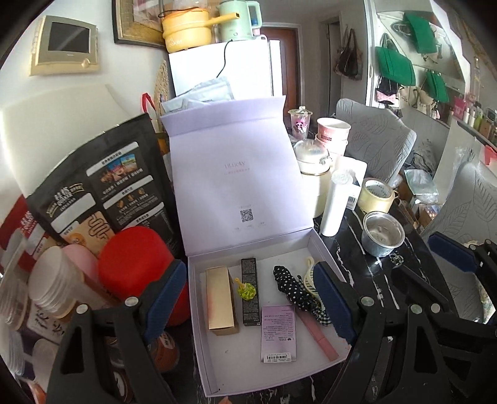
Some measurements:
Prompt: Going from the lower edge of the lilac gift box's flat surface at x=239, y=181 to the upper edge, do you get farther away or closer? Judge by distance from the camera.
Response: Farther away

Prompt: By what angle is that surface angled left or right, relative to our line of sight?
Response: Right by 2°

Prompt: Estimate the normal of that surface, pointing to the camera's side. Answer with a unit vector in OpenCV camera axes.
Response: (0.08, -0.18, -0.98)

